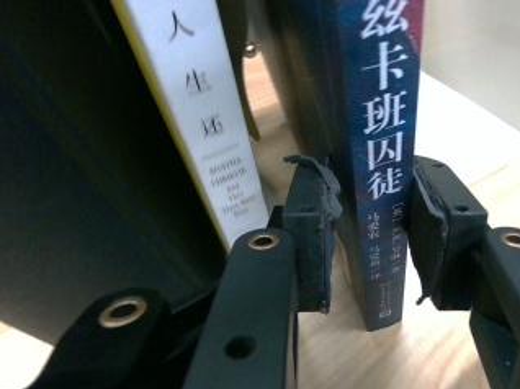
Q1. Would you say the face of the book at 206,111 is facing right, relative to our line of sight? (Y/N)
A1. Y

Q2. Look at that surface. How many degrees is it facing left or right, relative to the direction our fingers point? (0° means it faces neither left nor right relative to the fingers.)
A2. 36 deg right

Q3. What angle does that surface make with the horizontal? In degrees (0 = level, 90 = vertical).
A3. 88 deg

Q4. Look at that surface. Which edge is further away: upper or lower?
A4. Lower

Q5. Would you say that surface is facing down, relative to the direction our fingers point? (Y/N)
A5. Y

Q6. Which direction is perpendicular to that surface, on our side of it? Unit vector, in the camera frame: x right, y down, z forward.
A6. x=0.38, y=0.59, z=-0.71

